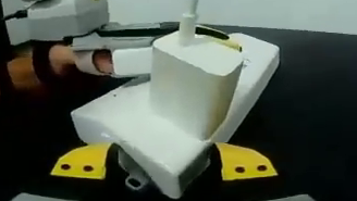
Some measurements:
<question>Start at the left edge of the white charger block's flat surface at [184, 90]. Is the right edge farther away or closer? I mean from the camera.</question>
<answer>Closer</answer>
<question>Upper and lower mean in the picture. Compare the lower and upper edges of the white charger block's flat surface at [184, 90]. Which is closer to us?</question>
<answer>Upper</answer>
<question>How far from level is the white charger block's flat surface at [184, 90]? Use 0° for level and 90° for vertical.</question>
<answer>90°</answer>
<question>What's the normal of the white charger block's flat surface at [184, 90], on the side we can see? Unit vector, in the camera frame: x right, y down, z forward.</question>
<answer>(-0.64, 0.44, -0.63)</answer>
